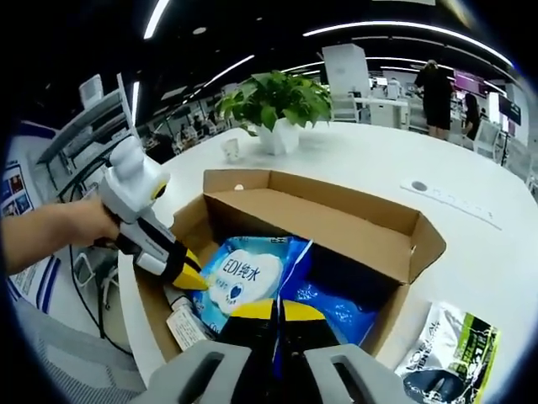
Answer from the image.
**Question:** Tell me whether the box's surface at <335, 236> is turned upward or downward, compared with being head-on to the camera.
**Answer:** Up.

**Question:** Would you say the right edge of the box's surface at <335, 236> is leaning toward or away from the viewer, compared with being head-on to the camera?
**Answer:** Away.

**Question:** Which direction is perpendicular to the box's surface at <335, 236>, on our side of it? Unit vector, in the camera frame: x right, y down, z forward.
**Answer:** [0.13, -0.97, -0.23]

